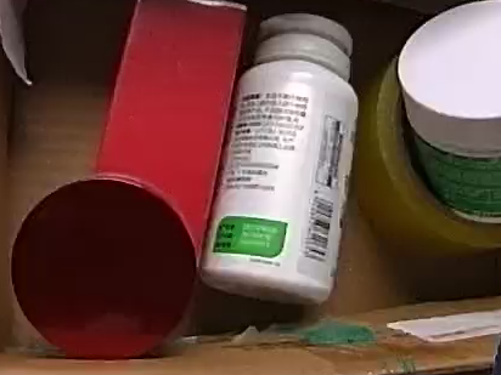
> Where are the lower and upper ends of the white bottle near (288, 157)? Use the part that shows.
(266, 299) and (307, 14)
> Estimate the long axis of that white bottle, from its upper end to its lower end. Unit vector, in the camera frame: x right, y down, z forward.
x=-0.15, y=0.94, z=-0.31
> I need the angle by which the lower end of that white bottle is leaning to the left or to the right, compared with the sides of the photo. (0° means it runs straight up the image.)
8° left
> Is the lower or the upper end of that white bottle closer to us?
lower
